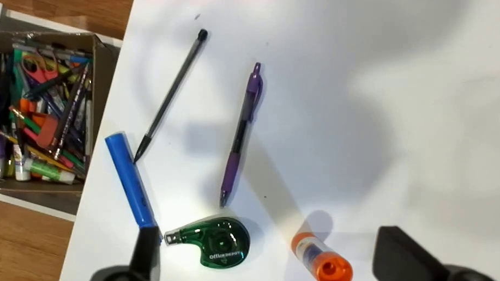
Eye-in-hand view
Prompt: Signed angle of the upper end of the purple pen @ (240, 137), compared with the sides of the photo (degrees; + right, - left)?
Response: 16

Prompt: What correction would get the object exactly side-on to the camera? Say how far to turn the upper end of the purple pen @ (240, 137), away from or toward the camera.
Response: turn it 8° toward the camera

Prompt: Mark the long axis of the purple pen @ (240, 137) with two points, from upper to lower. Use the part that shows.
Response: (260, 63) and (220, 207)

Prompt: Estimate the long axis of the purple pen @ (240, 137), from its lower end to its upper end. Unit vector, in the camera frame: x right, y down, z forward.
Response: [0.26, -0.96, 0.13]

